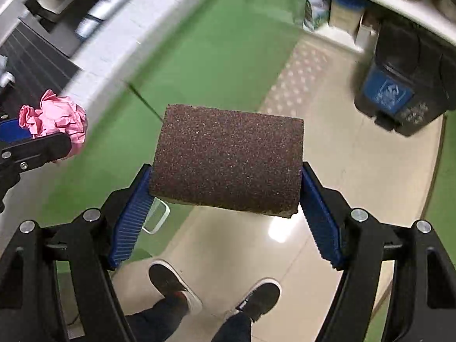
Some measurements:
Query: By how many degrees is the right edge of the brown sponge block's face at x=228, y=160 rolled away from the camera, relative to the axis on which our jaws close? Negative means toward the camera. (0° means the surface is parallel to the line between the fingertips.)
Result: -3
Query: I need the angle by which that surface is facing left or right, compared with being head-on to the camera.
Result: 2 degrees left
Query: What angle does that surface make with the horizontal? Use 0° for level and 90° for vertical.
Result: 6 degrees
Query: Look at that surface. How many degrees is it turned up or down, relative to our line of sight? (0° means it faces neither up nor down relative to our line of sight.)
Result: 11 degrees up
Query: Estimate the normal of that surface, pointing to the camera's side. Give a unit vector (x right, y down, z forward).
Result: x=-0.04, y=-0.15, z=-0.99
